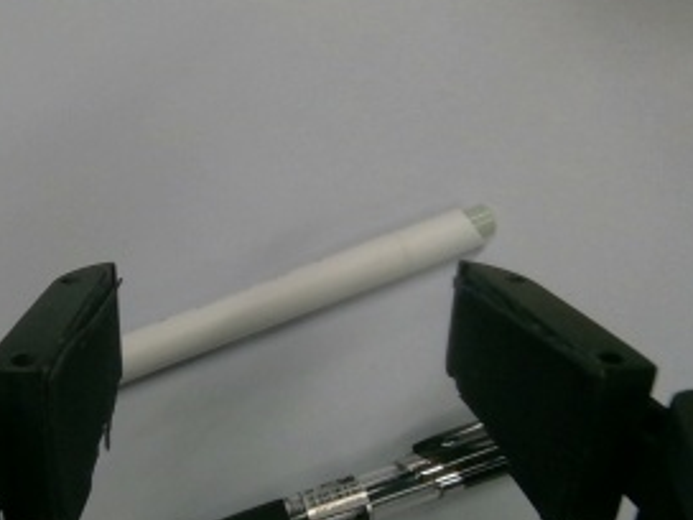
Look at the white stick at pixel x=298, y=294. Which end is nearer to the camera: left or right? Left
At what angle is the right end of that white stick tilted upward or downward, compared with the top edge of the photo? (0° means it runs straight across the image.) Up by 21 deg
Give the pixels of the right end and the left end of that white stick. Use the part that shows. x=496, y=219 and x=113, y=363
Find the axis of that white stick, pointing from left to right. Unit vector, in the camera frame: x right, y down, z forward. (0.90, -0.34, 0.27)
